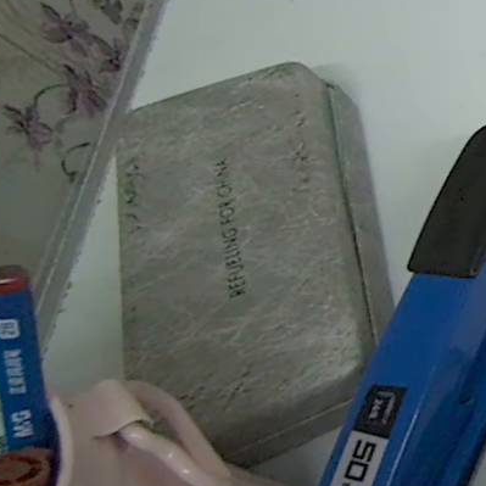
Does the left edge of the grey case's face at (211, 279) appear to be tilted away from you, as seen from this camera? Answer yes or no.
yes
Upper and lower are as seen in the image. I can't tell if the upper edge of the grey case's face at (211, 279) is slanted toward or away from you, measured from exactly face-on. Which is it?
away from me
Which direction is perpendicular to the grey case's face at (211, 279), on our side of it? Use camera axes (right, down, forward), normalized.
(-0.45, -0.54, -0.71)
